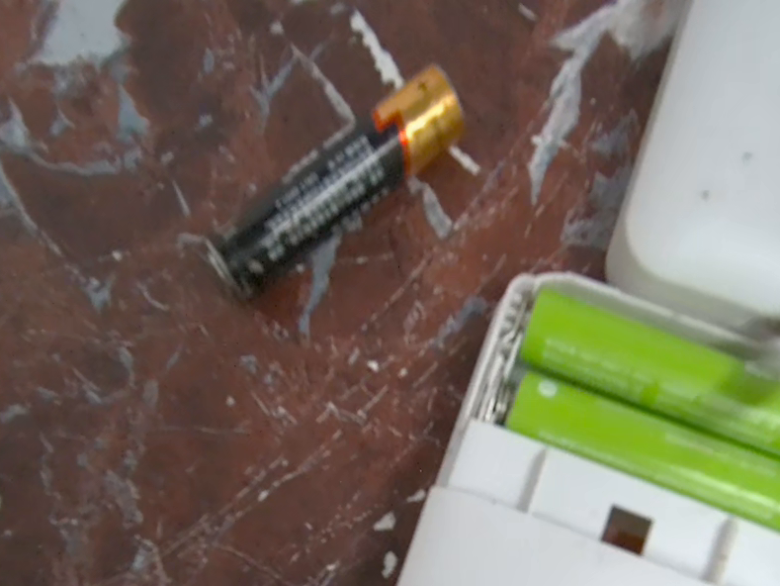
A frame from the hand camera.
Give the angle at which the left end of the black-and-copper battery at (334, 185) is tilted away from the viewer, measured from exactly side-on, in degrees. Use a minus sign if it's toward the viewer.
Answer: -11
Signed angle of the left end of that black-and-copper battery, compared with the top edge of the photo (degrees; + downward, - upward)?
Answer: 38
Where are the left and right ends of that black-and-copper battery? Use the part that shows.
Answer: (221, 273) and (455, 91)
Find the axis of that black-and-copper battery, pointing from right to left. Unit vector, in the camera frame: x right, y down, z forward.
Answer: (-0.81, 0.55, -0.18)
